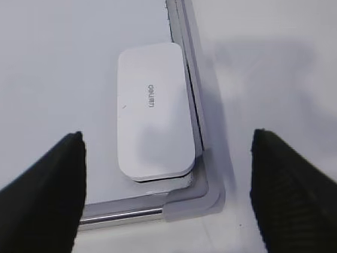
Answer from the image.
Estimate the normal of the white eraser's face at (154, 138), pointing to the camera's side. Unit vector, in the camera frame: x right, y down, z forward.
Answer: (-0.10, -0.47, -0.88)
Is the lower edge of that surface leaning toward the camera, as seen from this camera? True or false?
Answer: true
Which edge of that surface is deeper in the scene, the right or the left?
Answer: left
